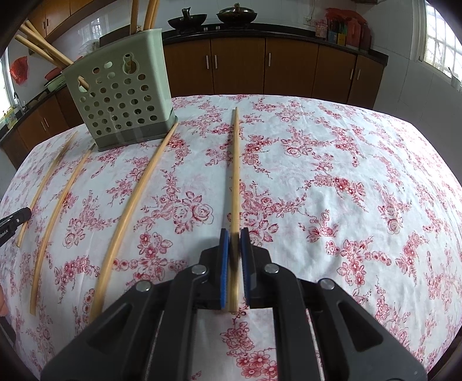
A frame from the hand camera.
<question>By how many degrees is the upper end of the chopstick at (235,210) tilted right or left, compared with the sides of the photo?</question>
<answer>1° right</answer>
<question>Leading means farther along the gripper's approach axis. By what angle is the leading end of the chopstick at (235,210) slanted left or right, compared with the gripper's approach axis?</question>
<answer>1° right</answer>
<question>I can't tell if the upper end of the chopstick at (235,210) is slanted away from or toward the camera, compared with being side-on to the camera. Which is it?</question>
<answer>Away</answer>
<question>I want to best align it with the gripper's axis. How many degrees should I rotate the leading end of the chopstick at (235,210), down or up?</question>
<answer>Turn it 34° down</answer>
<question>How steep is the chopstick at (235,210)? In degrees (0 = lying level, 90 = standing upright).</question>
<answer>2°</answer>
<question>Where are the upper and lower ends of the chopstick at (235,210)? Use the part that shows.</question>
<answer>(236,107) and (233,312)</answer>
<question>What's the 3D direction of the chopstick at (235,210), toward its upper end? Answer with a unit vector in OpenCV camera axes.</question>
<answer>x=0.03, y=-0.75, z=0.66</answer>
